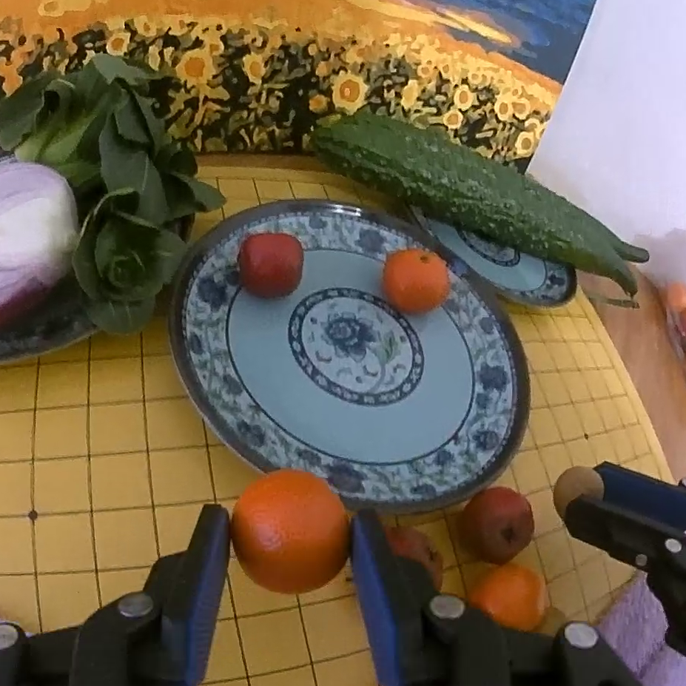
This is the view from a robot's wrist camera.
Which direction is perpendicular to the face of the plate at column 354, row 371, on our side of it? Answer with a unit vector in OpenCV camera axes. (0.31, -0.59, -0.75)
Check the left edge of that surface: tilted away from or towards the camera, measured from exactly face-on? Towards the camera
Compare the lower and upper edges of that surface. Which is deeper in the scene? The upper edge
